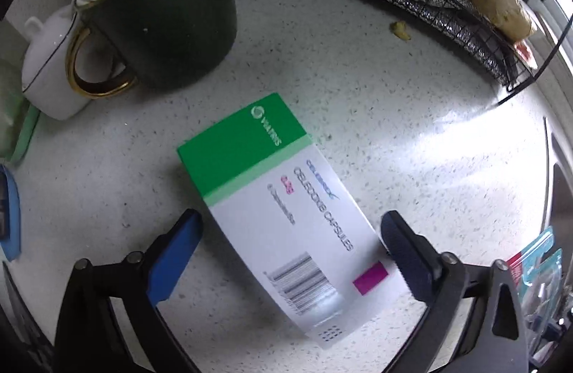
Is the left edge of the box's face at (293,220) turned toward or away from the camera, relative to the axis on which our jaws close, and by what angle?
Toward by 3°
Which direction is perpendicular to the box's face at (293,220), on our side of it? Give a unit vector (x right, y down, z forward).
x=0.05, y=-0.06, z=-1.00
